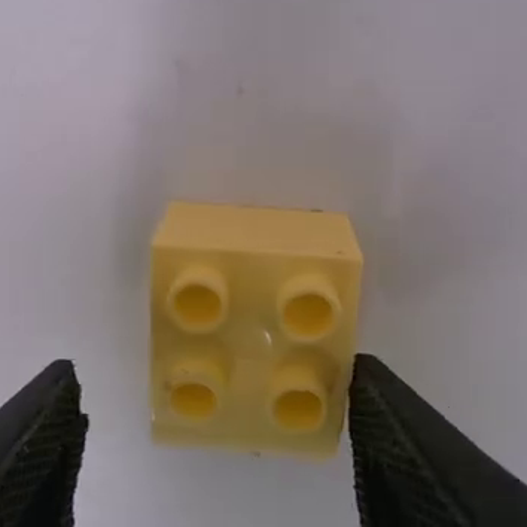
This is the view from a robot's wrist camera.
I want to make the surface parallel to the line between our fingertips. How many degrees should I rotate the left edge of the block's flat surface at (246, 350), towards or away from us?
turn it towards us by 2 degrees
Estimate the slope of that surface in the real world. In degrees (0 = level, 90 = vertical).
8 degrees
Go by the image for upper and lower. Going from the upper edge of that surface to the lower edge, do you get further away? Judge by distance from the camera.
yes
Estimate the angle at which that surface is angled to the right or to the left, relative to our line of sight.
0 degrees
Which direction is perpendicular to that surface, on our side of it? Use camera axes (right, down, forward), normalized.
x=0.04, y=0.31, z=-0.95
